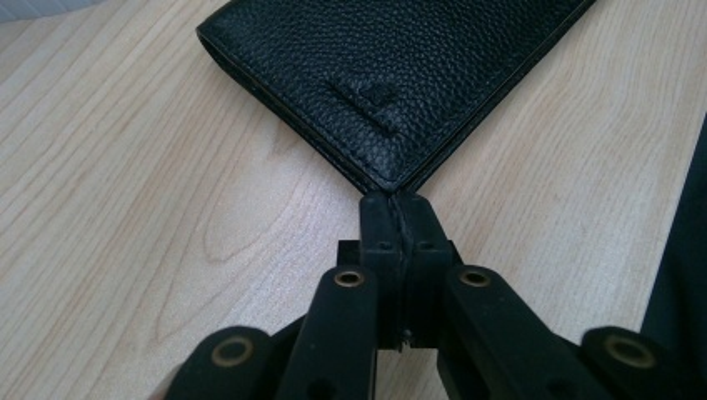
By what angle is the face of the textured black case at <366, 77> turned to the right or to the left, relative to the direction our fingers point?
To the right by 3 degrees
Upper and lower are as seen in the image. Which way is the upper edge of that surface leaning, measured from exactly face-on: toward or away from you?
Away from me
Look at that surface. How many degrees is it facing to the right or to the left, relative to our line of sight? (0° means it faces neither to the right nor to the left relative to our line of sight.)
To the right by 5 degrees
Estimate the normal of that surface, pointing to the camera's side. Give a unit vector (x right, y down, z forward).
[0.04, -0.26, -0.96]
